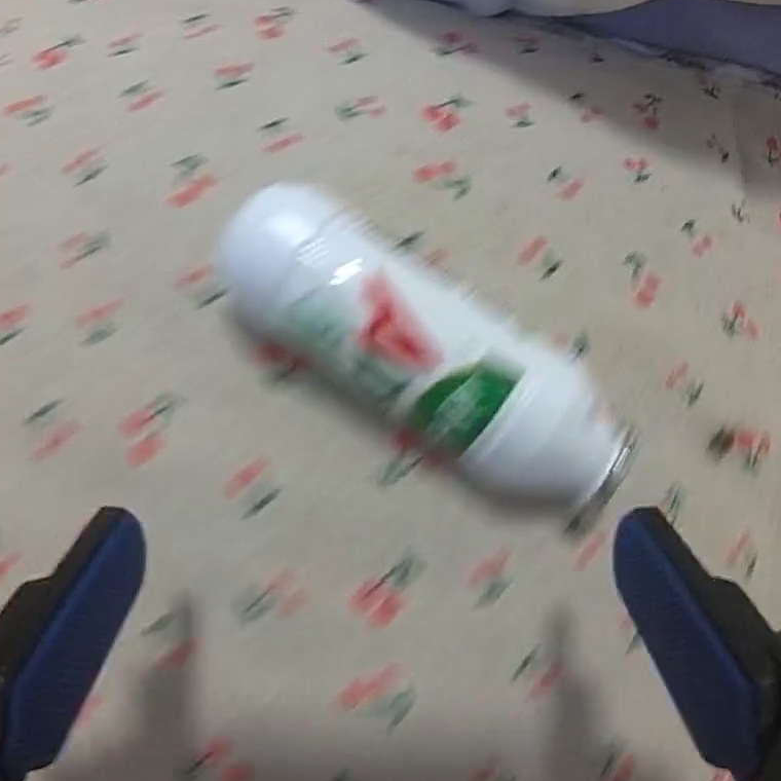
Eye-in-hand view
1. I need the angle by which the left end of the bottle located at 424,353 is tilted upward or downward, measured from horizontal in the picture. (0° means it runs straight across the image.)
upward by 35°
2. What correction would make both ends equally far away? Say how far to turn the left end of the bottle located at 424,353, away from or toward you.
turn it toward me by 1°
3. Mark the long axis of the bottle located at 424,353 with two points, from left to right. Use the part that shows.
231,218 and 615,490
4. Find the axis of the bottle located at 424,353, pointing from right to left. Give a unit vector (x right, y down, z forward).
x=-0.81, y=-0.58, z=0.03
